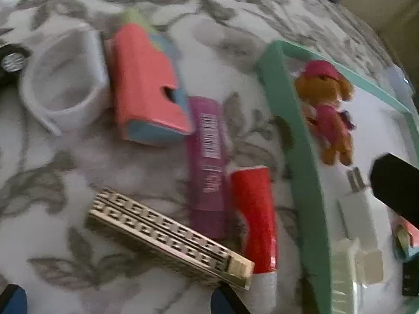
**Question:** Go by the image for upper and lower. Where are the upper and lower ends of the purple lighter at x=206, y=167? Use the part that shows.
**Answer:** x=204, y=96 and x=204, y=238

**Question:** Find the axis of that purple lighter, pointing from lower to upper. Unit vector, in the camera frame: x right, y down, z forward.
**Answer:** [0.00, -0.92, 0.38]

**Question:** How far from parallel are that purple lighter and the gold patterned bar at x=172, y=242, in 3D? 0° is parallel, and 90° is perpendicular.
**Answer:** 69°

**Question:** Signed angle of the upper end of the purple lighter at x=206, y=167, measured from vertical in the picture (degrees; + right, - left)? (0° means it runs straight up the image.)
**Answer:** 0

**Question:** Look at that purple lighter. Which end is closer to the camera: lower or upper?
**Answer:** lower

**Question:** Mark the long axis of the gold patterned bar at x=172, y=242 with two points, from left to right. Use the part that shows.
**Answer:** x=92, y=202 and x=251, y=282

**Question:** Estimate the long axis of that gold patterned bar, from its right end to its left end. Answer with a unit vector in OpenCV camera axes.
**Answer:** [-0.85, -0.48, -0.23]

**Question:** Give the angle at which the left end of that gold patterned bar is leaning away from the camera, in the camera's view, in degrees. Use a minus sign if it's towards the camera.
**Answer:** -16

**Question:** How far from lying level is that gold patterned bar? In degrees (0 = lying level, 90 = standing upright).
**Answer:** 0°

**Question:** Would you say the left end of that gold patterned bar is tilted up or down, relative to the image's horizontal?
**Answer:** up

